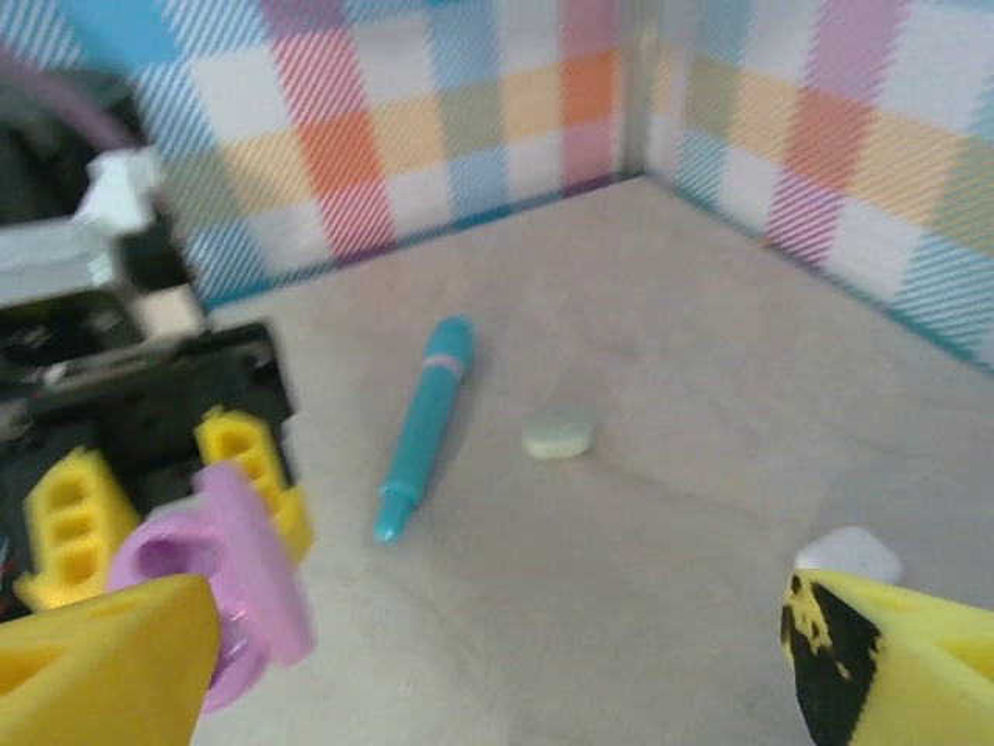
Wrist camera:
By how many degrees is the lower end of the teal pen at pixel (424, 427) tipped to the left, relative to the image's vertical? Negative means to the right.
18
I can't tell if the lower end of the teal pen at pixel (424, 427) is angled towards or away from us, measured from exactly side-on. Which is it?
towards us
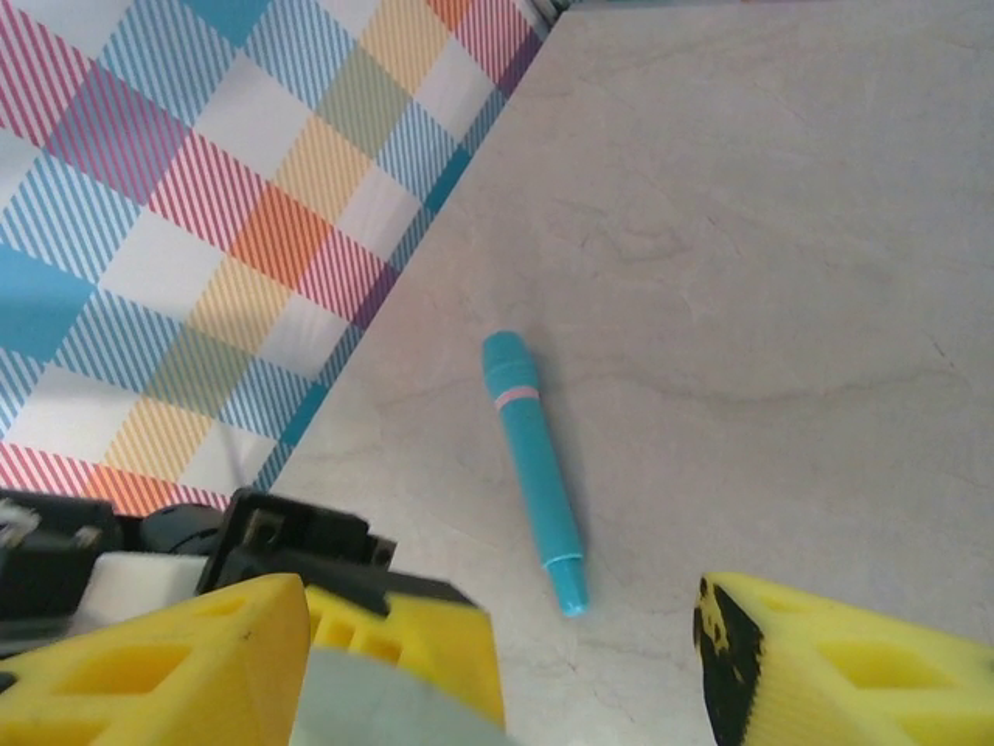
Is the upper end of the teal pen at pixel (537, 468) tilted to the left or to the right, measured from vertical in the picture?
to the left
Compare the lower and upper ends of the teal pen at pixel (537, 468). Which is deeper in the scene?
the upper end
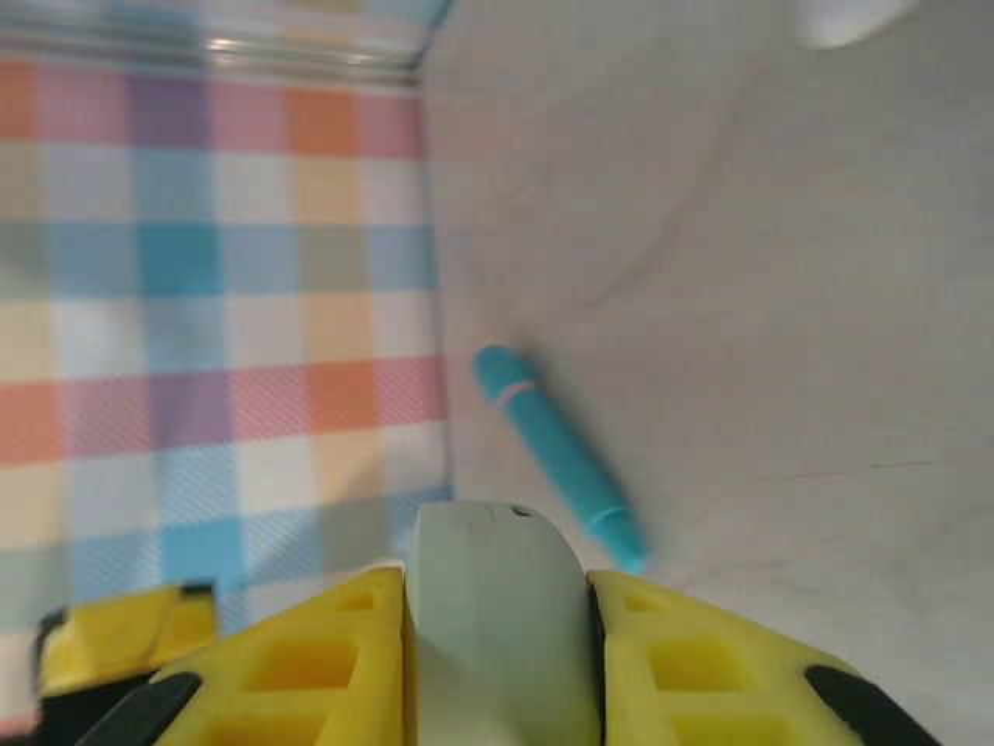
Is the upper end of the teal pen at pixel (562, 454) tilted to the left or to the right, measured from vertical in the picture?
to the left
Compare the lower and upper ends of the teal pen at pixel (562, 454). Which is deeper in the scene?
the upper end
